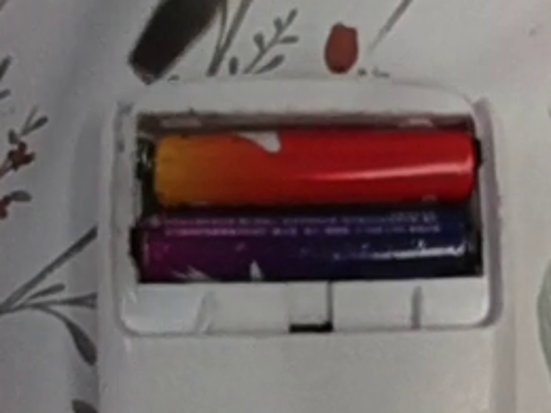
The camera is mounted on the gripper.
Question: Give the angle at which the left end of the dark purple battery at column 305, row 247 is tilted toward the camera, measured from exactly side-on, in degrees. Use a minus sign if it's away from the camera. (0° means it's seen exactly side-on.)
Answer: 4

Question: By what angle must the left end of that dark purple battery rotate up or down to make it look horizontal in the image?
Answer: Turn it 1° up.

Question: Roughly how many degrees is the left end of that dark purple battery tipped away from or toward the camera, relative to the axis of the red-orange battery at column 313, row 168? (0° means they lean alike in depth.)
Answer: 1° toward.

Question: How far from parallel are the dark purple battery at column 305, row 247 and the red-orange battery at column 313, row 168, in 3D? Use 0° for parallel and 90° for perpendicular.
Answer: 1°.

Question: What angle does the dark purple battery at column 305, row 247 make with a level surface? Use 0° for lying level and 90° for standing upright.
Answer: 1°.

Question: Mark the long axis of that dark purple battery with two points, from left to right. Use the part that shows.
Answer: column 134, row 248 and column 475, row 244

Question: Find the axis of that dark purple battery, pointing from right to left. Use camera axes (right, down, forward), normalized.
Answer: [-1.00, 0.01, -0.02]

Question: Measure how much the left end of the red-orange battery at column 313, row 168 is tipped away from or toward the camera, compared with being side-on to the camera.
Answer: 3° toward.

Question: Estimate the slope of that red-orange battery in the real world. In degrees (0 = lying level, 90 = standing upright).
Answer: 0°.

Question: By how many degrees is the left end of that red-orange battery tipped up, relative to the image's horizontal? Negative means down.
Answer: -1

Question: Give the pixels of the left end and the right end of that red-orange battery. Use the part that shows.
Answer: column 151, row 170 and column 475, row 167

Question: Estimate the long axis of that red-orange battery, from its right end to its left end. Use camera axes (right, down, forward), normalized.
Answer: [-1.00, 0.01, 0.00]

